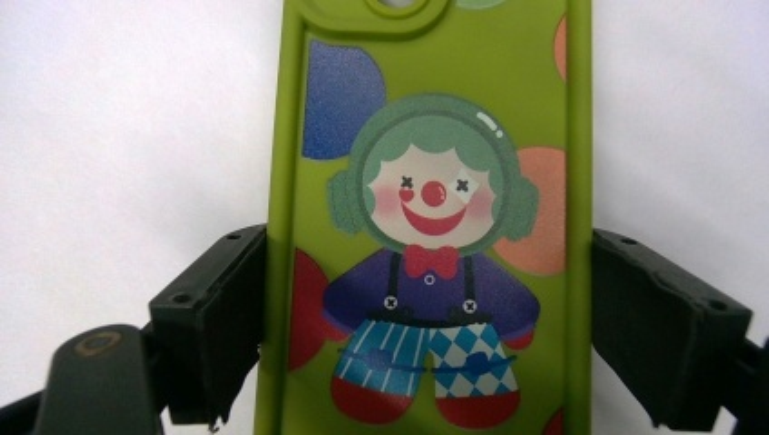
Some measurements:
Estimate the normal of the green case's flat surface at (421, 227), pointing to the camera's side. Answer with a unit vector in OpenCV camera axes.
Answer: (-0.03, -0.09, -1.00)
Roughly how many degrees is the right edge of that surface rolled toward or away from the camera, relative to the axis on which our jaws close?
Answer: 2° toward.
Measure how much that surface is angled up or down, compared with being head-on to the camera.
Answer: 4° up.
